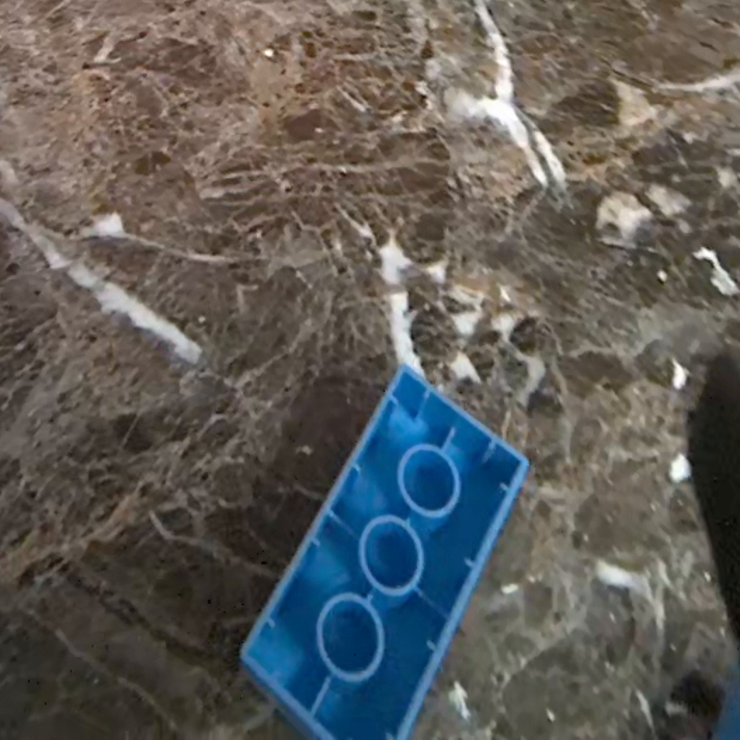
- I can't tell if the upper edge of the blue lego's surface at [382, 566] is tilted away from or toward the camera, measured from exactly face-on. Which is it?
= Away from the camera.
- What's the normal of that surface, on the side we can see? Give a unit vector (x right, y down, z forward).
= [0.09, -0.38, -0.92]
